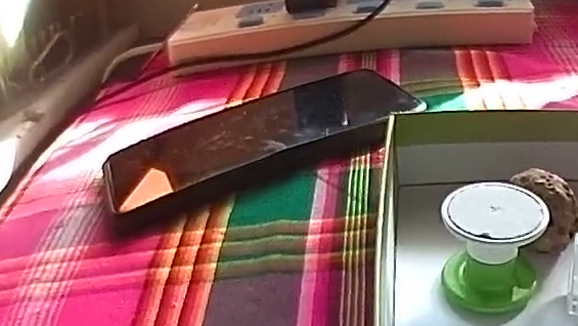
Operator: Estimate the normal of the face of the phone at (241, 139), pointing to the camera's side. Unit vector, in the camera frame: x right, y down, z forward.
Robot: x=-0.17, y=-0.87, z=-0.47
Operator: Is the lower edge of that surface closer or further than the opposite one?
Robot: Closer.
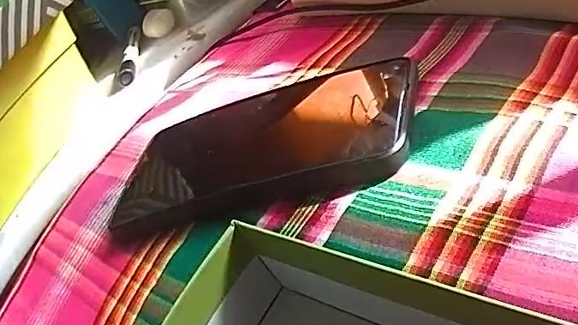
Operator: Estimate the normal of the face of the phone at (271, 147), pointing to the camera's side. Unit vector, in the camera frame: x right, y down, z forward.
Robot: x=-0.42, y=-0.72, z=-0.55
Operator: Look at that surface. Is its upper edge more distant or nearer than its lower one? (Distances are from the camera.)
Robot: More distant.
